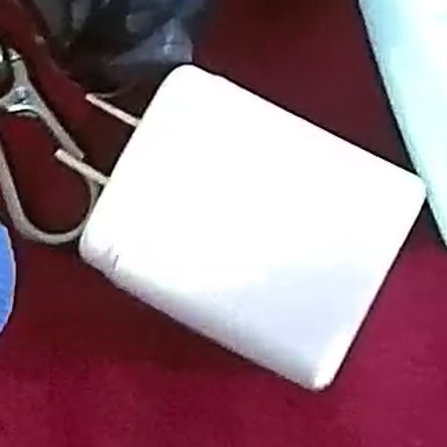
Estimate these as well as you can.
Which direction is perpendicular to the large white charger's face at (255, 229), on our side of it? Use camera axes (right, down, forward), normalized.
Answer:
[-0.18, -0.03, -0.98]
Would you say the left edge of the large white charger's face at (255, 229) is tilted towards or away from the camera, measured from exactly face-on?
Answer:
Away from the camera
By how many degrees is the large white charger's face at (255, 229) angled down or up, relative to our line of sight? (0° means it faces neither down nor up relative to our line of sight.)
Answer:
Up by 1°
